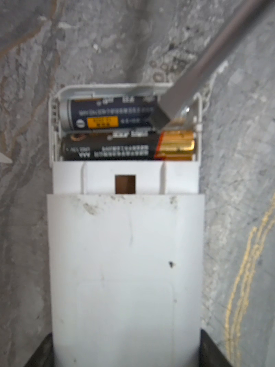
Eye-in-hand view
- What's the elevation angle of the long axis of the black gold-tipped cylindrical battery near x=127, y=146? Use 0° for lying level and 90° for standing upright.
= 0 degrees
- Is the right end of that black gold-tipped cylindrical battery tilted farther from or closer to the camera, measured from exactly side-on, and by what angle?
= farther by 1 degree
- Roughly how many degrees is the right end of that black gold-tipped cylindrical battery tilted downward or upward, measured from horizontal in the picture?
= up by 1 degree
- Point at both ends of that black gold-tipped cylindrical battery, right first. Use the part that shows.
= x=195, y=145 and x=60, y=148
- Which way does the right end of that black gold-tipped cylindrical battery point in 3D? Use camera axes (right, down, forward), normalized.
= x=1.00, y=-0.02, z=0.05
